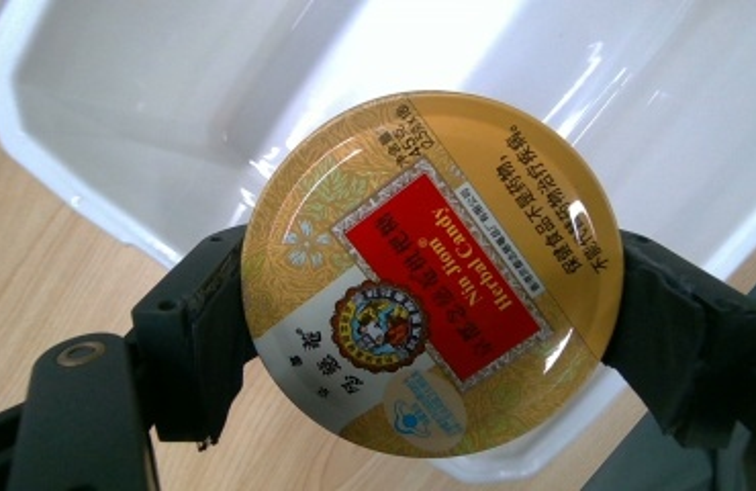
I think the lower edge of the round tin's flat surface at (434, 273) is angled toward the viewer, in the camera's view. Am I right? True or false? false
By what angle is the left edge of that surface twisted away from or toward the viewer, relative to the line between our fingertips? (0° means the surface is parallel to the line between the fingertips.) away from the viewer by 1 deg
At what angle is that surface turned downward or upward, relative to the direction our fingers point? upward by 5 deg
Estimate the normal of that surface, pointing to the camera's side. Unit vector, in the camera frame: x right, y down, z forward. [-0.02, 0.21, -0.98]
